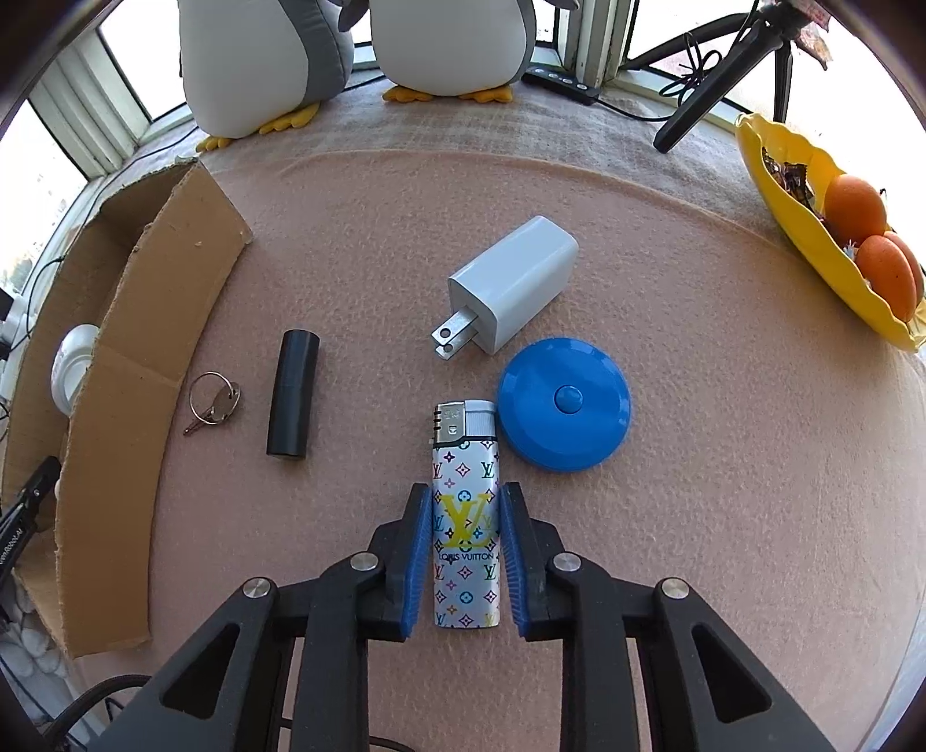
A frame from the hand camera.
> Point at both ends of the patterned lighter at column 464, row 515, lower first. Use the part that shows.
column 469, row 629 and column 459, row 400
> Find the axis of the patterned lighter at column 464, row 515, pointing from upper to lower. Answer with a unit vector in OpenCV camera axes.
(0.04, 0.95, -0.32)
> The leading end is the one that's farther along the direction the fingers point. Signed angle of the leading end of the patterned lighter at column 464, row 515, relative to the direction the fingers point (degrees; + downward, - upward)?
-61
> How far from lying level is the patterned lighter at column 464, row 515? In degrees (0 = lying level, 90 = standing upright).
2°
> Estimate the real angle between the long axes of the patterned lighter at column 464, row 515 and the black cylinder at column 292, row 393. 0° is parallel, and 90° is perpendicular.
3°
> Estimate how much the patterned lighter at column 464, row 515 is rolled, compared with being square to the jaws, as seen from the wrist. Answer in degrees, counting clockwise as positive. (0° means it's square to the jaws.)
-3
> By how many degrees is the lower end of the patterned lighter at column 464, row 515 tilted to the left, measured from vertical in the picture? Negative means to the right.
-2
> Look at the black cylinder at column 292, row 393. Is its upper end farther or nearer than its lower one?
farther
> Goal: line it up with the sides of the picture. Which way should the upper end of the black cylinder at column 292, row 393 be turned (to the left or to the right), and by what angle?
turn it left by 8°
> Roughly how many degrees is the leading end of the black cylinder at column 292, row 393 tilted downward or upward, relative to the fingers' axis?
up by 60°
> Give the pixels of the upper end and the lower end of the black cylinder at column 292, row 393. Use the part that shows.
column 303, row 329 and column 286, row 458
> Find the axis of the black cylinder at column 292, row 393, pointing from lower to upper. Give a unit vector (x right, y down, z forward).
(0.01, -0.94, 0.33)
